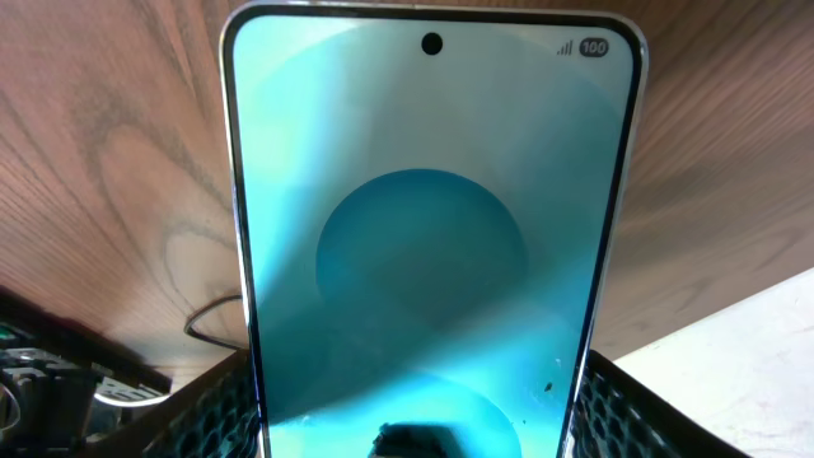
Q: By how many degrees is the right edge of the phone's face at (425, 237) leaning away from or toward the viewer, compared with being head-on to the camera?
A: 1° toward
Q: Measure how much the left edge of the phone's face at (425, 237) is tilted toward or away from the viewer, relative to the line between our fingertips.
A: 3° away
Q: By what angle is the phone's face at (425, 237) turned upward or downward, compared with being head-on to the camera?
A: 19° down
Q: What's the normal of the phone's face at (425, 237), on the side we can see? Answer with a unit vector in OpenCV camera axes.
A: [-0.06, 0.31, -0.95]
